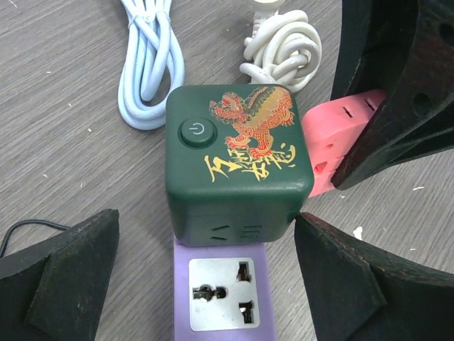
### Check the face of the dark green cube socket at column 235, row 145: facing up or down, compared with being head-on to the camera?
Up.

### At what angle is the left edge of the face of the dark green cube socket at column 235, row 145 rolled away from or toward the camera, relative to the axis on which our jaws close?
Toward by 2 deg.

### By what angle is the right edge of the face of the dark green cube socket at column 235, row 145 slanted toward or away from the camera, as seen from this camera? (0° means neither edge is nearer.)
Away by 6 deg.

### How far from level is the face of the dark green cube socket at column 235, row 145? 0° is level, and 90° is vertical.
5 deg.

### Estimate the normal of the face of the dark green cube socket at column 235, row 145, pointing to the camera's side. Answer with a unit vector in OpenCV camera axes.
[0.07, -0.48, -0.88]

